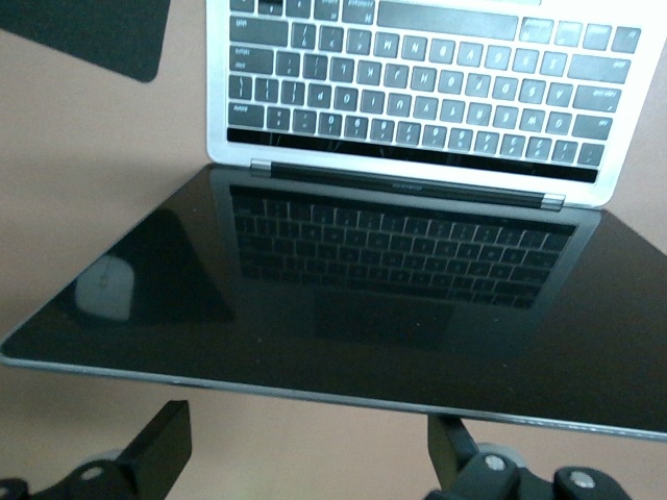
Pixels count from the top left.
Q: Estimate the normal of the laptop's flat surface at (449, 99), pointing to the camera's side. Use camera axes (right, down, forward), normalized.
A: [-0.06, 0.33, -0.94]
